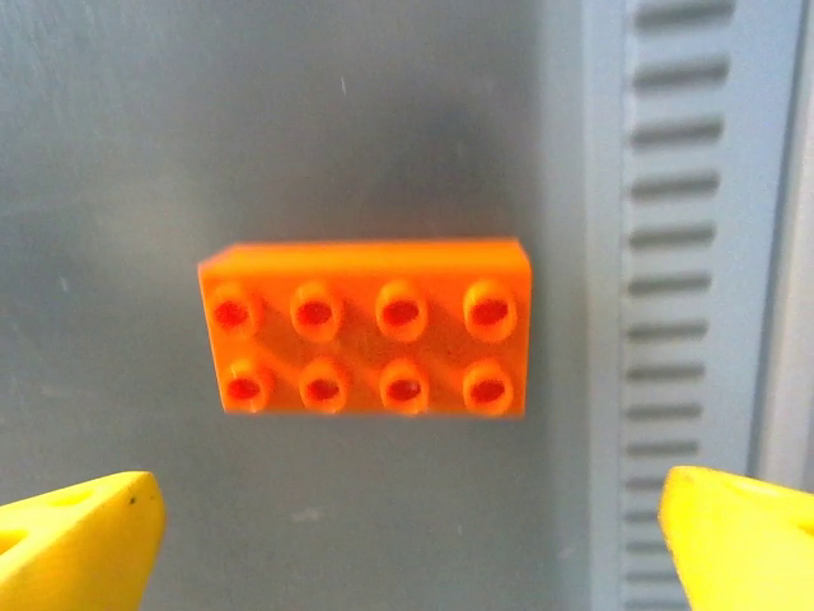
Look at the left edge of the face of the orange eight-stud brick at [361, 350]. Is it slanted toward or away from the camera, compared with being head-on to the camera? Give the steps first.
Normal (right, down, forward): x=-0.07, y=0.32, z=-0.95
Result: Away
